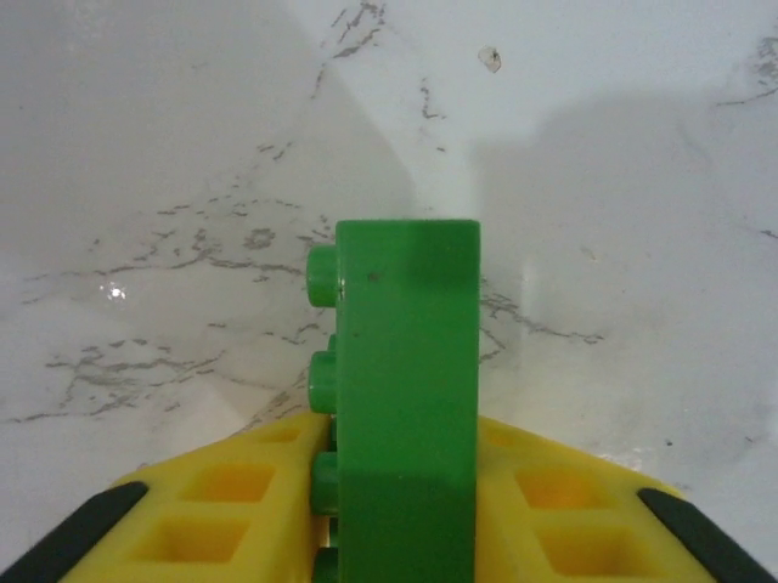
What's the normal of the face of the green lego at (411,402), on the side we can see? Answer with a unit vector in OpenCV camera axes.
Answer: x=-0.04, y=0.10, z=-0.99
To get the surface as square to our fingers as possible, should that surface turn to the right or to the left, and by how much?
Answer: Turn it right by 1°
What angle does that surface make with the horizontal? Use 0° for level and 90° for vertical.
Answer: 7°
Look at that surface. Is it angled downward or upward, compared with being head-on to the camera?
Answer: Down
